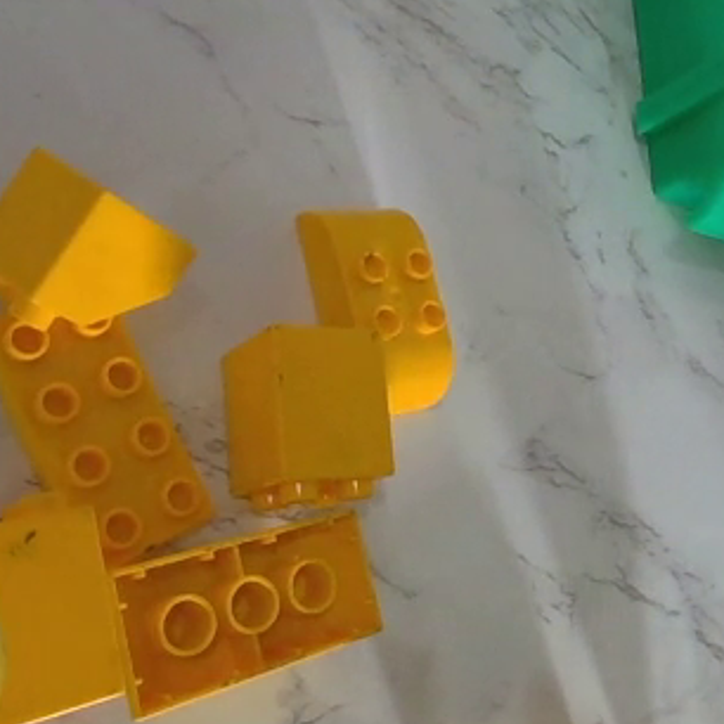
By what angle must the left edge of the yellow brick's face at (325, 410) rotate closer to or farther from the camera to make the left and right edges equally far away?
Turn it 28 deg farther from the camera

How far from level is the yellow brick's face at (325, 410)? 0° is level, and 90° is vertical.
1 deg

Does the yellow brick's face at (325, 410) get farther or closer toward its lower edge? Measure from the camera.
Closer

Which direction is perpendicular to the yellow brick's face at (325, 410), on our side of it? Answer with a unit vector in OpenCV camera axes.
[0.49, -0.25, -0.84]

